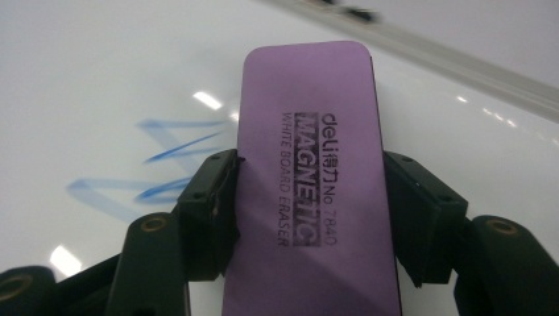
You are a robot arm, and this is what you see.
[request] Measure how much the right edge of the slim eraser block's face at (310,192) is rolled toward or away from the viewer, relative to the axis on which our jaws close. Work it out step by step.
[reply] Normal (right, down, forward): (-0.11, -0.30, -0.95)
Line between the fingertips: (1.00, 0.01, 0.01)
Result: Toward by 7 deg.
